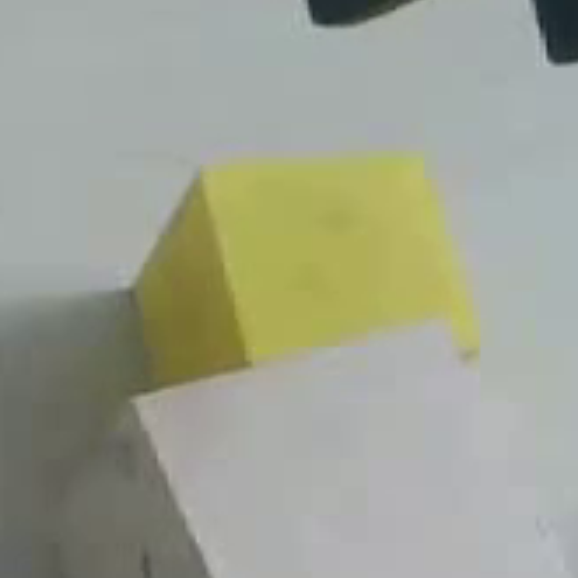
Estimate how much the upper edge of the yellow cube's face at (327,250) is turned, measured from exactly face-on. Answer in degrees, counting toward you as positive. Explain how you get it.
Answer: Normal (right, down, forward): (0.34, -0.49, -0.80)
Result: -33
